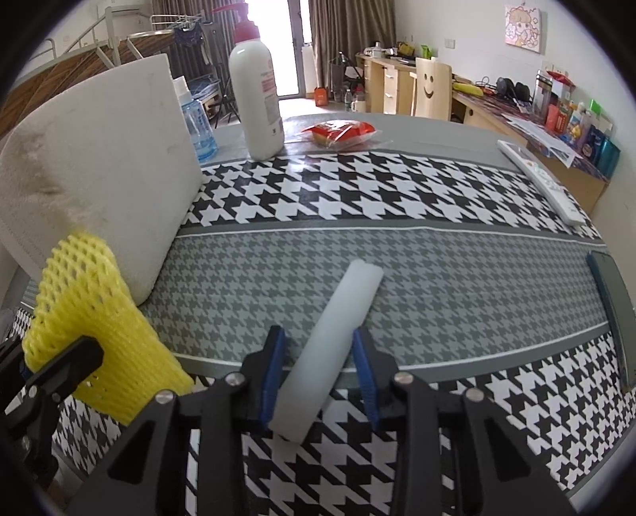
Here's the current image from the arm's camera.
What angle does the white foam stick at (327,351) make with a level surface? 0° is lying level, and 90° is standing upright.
1 deg
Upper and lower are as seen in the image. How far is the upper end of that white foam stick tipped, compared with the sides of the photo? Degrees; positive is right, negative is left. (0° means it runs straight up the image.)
26
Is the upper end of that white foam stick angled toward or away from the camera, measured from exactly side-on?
Away
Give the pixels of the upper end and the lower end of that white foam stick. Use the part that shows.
(368,261) and (282,437)
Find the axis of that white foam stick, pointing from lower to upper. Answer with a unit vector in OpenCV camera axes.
[0.43, -0.73, 0.53]
